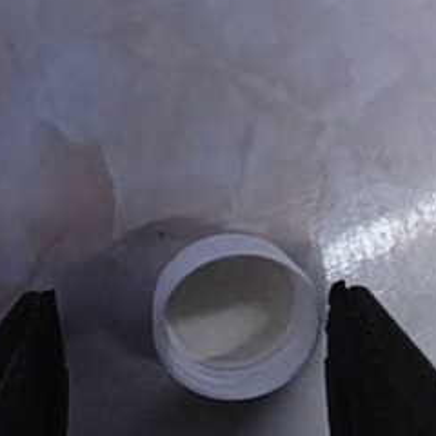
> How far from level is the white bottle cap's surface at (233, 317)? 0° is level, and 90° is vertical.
1 degree
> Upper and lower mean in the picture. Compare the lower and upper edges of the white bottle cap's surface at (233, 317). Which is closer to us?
upper
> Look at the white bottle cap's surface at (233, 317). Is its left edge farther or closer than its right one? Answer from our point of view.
closer
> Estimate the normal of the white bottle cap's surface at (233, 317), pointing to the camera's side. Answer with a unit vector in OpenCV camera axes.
[0.13, 0.24, -0.96]
